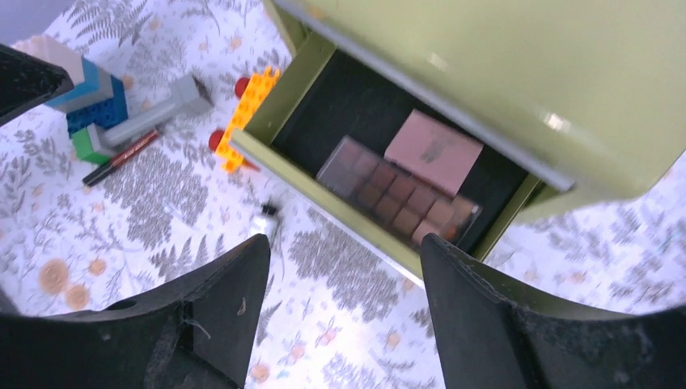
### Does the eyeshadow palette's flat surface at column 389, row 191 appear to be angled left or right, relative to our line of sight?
left

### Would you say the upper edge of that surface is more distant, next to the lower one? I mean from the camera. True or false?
true

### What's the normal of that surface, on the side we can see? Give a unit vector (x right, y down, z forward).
x=-0.30, y=-0.20, z=-0.93

